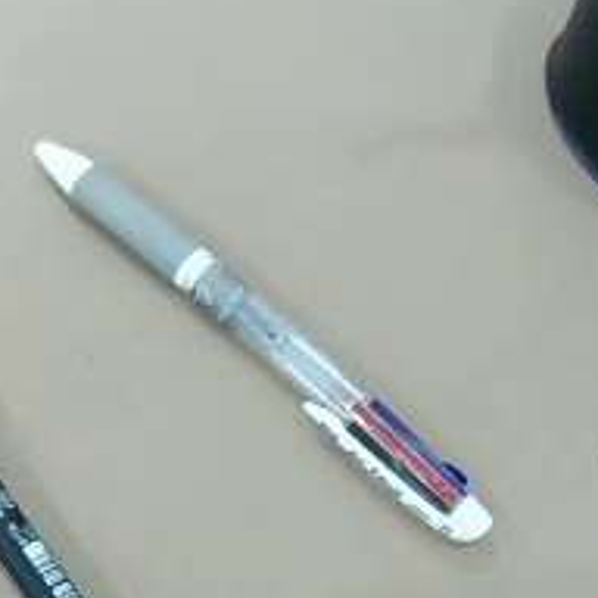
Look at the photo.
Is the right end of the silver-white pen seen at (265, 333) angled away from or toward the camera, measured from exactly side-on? toward
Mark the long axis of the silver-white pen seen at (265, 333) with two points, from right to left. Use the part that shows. (480, 538) and (36, 143)
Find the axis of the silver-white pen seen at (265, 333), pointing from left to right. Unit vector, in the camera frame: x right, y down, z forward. [0.73, 0.65, -0.21]
